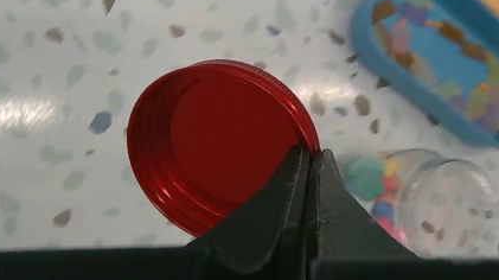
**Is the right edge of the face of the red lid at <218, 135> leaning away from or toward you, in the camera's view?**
toward

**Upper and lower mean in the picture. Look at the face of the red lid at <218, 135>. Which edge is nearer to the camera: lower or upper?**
upper

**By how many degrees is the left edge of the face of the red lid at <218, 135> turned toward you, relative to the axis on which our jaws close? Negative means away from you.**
-15

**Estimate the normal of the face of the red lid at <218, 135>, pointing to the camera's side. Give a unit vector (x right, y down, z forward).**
[-0.40, 0.44, -0.80]

